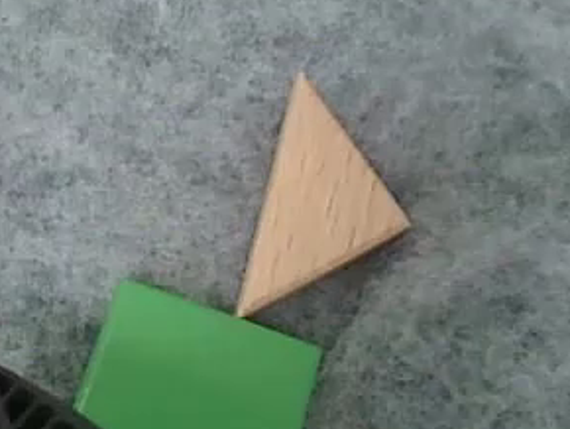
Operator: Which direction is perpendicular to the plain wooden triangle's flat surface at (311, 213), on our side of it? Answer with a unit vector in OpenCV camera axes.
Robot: [0.26, -0.30, -0.92]
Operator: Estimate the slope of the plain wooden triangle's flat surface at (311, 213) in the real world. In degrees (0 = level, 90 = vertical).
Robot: 3 degrees
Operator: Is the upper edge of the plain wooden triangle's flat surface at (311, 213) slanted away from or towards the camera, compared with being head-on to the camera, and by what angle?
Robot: 19 degrees away
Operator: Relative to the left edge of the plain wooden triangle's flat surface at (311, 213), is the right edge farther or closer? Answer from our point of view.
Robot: farther
